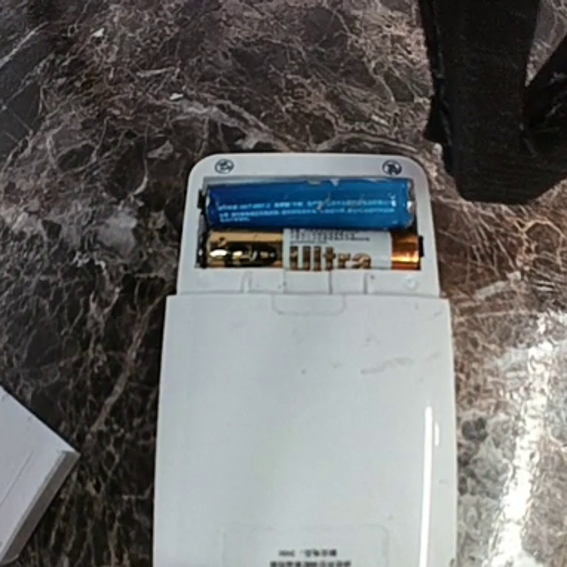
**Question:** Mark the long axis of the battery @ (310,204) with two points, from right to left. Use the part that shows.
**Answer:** (414,204) and (205,207)

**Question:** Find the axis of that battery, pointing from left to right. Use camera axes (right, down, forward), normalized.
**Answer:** x=0.99, y=-0.01, z=-0.10

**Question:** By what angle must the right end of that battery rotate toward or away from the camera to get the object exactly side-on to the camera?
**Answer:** Turn it 3° away from the camera

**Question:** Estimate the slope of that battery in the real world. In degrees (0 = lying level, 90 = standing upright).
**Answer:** 4°

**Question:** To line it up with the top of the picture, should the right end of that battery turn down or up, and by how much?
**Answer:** Turn it 1° down

